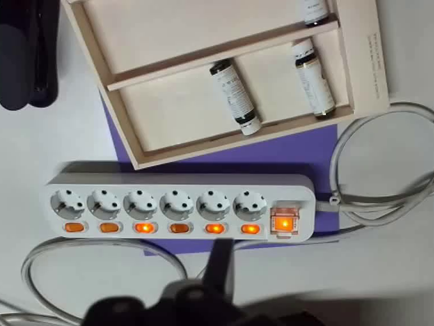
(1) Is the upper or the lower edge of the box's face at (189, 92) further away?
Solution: Lower
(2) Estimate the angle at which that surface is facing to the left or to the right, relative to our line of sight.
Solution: 11° left
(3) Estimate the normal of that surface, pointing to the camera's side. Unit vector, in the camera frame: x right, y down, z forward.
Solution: x=-0.13, y=0.36, z=-0.92
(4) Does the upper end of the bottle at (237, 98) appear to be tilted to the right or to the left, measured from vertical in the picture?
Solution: Left
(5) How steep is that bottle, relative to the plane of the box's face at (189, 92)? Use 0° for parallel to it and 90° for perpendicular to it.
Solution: 1°
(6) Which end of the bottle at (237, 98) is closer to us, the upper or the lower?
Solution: Upper
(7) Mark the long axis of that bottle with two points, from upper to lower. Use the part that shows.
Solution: (219, 61) and (254, 133)
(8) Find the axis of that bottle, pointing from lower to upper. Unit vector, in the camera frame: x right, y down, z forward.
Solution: x=-0.46, y=-0.85, z=-0.28
